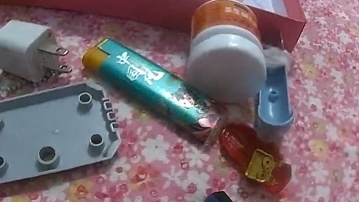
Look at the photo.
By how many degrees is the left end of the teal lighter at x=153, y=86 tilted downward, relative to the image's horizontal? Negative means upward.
-34

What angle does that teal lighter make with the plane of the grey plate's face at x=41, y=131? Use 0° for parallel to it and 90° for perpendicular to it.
0°

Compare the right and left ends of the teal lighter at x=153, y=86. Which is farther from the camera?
left

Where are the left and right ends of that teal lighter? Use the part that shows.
x=89, y=45 and x=216, y=130

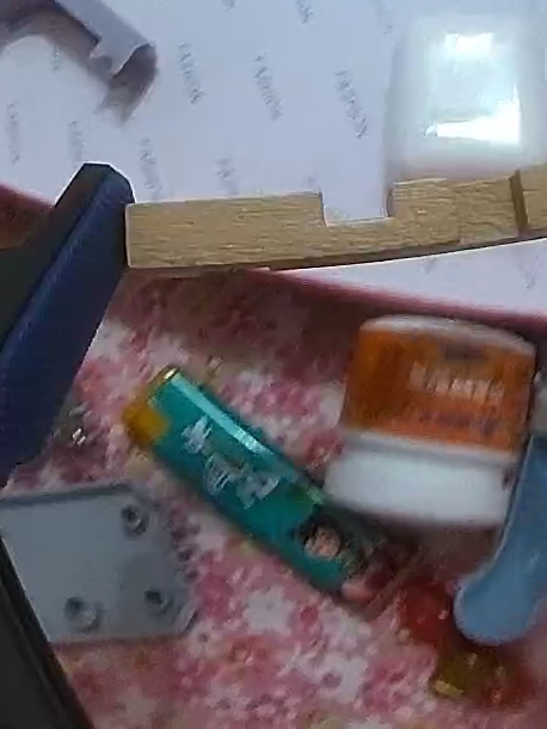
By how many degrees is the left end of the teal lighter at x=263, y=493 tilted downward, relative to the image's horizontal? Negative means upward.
-39

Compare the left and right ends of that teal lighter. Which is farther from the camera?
left

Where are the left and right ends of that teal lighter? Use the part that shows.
x=144, y=385 and x=392, y=589

